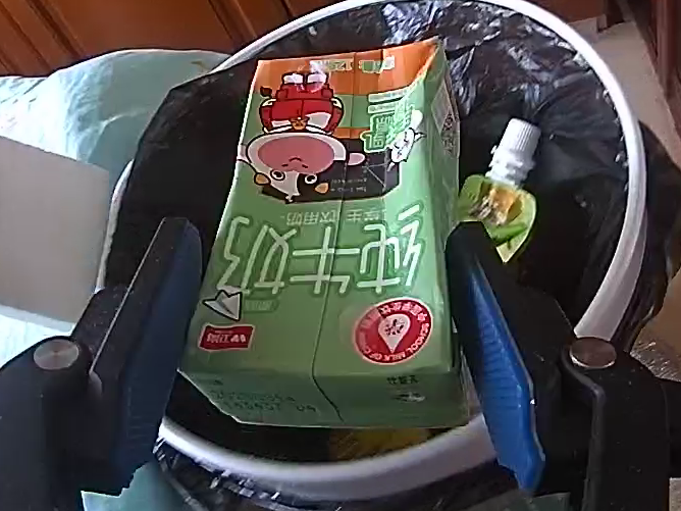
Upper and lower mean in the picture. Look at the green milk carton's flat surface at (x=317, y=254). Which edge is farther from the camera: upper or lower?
The upper edge

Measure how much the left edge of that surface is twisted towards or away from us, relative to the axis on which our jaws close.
14 deg away from us

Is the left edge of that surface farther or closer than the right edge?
Farther

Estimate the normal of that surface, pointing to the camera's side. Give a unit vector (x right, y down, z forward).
(-0.21, -0.52, -0.83)

